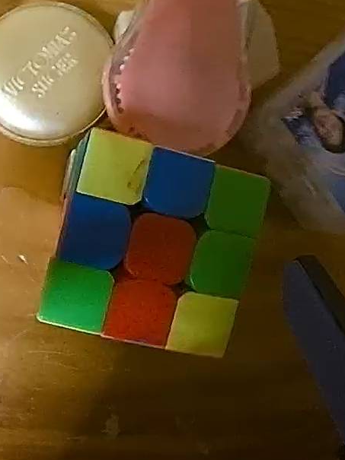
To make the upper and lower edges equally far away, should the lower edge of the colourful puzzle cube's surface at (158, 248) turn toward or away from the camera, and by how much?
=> turn it toward the camera by 6 degrees
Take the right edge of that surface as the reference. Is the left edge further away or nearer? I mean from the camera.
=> nearer
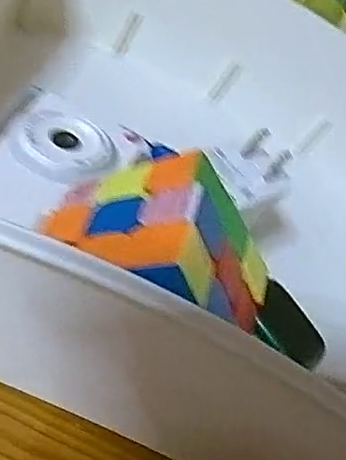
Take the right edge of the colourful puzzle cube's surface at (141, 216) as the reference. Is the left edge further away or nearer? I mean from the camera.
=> further away
